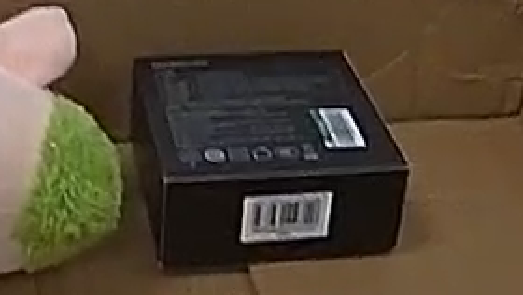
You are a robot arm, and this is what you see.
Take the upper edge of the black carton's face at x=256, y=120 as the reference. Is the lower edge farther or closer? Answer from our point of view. Closer
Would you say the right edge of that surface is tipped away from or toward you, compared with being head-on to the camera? Away from me
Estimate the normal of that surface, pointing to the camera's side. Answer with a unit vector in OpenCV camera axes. (0.08, -0.84, -0.54)
